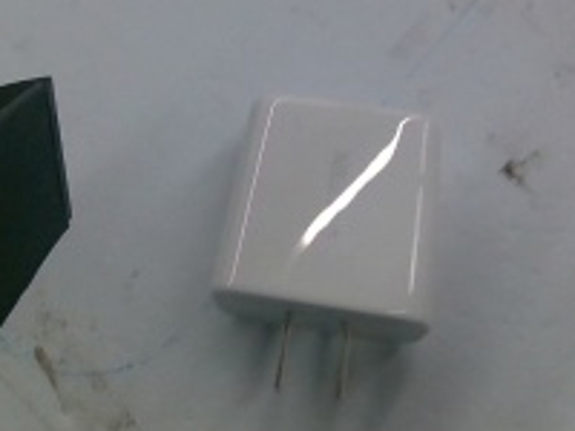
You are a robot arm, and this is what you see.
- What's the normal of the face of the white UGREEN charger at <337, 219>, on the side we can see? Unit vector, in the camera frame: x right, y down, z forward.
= (-0.02, -0.34, -0.94)
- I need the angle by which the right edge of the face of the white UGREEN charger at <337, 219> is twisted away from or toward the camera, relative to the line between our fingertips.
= 0°
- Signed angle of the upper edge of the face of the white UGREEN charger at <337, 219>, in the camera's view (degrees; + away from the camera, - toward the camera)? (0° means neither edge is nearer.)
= 20
